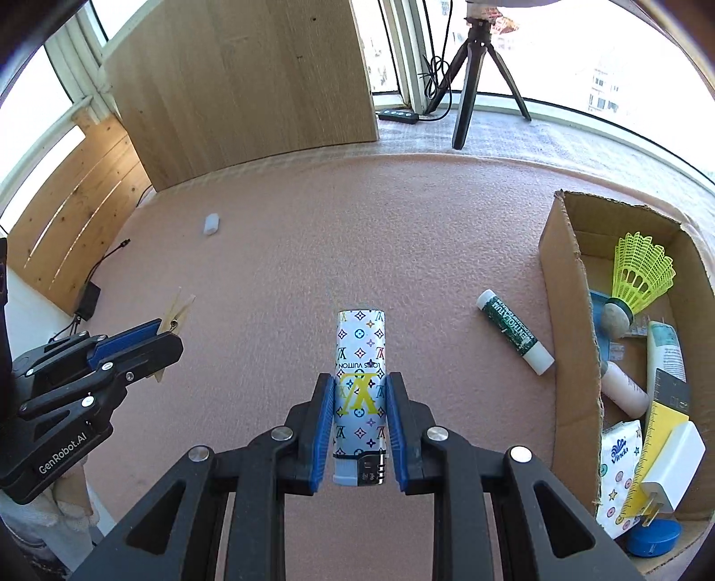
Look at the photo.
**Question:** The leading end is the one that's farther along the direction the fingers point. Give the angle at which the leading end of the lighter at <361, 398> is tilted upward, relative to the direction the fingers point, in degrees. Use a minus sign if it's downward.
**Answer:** 52

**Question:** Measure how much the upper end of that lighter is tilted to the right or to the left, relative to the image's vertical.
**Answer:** 2 deg left

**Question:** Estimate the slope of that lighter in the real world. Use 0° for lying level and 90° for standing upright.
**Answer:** 6 deg

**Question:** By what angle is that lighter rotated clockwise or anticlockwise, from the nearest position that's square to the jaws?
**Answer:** 2 deg anticlockwise

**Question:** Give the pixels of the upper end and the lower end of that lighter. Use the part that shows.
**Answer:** <358, 310> and <363, 485>

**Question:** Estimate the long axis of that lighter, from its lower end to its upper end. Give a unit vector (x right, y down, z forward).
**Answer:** [-0.02, -0.89, 0.46]

